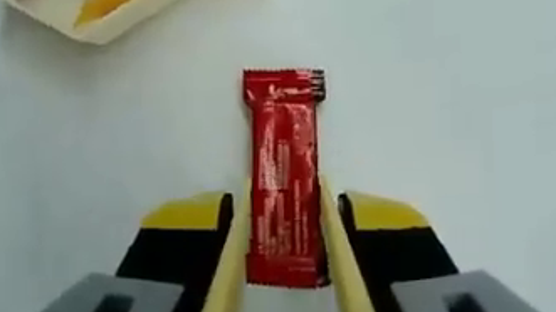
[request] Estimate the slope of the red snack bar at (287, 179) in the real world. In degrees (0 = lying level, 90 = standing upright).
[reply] 5 degrees
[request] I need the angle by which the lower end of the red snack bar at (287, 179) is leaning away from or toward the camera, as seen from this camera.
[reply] toward the camera by 17 degrees
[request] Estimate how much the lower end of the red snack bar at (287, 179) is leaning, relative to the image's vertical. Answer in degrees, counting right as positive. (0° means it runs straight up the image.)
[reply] 1
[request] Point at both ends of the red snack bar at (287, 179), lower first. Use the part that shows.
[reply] (290, 288) and (286, 69)
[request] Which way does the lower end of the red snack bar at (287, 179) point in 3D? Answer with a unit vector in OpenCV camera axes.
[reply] [0.00, 0.94, -0.33]
